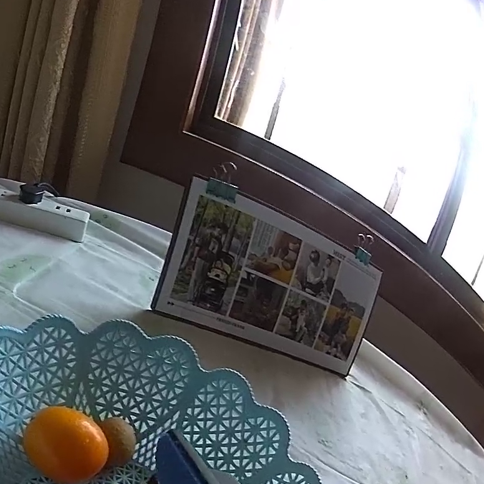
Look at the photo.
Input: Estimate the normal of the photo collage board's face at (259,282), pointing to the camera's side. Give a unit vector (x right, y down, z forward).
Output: x=0.43, y=0.07, z=-0.90
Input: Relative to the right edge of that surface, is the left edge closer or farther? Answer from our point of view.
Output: closer
